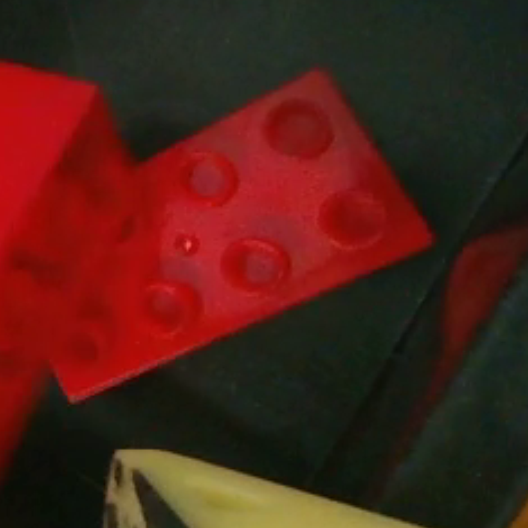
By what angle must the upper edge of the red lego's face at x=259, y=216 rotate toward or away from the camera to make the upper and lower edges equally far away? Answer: Turn it toward the camera by 3°
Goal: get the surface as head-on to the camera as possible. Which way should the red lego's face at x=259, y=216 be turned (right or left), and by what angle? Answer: Turn it right by 3°
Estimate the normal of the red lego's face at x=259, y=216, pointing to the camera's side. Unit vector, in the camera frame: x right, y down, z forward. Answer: [-0.04, -0.01, -1.00]
